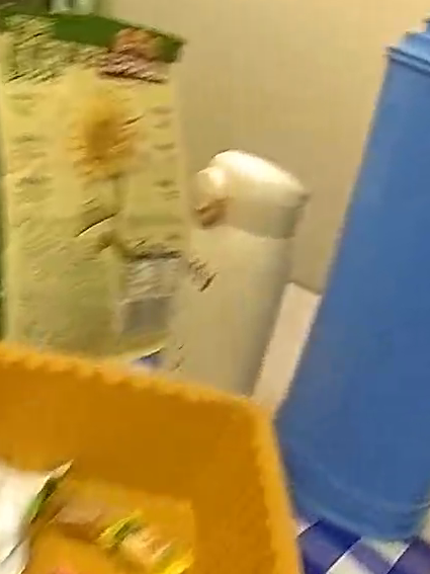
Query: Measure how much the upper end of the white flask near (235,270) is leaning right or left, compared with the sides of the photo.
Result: 10° right.
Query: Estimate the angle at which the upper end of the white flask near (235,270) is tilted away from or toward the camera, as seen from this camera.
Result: 17° toward the camera.
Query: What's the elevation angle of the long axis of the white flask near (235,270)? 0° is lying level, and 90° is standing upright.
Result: 84°.
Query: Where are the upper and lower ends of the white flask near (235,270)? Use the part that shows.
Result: (253,154) and (212,387)
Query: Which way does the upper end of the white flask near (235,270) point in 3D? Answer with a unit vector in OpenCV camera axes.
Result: x=0.19, y=-0.93, z=-0.30
